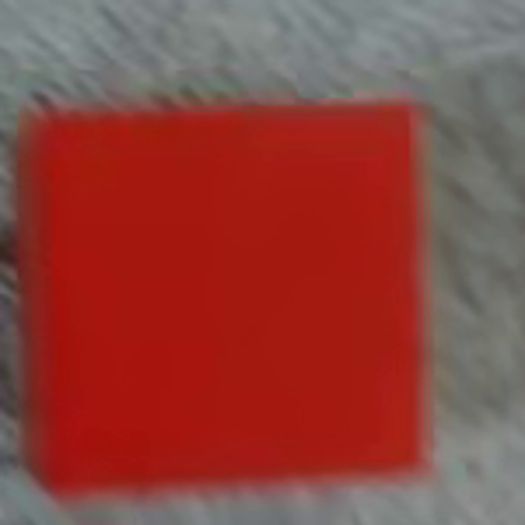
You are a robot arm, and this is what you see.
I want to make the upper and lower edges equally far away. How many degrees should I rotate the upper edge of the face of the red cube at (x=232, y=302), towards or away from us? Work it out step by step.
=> Normal (right, down, forward): [0.15, 0.00, -0.99]
Result: Turn it away from us by 1°
